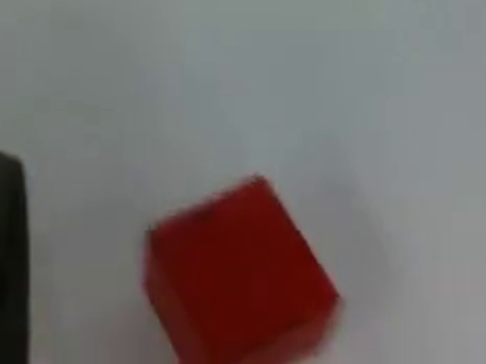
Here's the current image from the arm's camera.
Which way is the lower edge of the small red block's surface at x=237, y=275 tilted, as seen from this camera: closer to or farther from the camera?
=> Closer to the camera.
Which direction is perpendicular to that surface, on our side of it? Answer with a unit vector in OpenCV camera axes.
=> x=0.07, y=-0.45, z=-0.89
